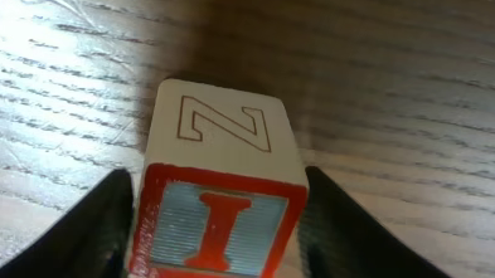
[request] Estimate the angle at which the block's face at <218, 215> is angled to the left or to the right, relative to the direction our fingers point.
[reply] right by 2°
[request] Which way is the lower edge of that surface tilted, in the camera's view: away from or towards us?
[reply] away
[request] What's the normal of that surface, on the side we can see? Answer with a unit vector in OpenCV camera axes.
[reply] x=0.11, y=0.52, z=-0.85
